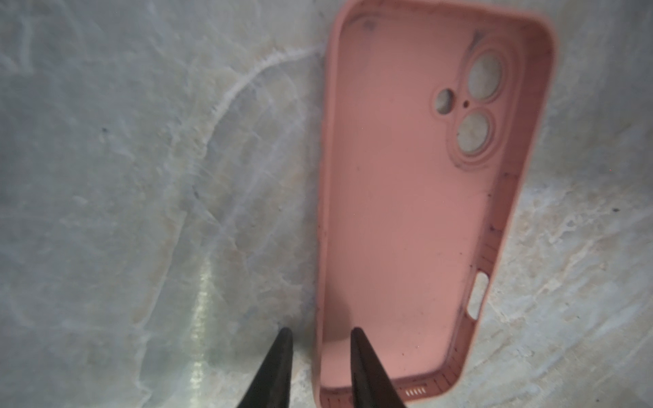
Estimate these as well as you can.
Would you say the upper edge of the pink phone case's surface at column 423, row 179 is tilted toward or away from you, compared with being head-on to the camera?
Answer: toward me
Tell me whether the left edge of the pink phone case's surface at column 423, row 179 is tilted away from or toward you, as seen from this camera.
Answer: toward me
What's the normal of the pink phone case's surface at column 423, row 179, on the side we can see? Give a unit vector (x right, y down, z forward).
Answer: [0.21, 0.27, -0.94]
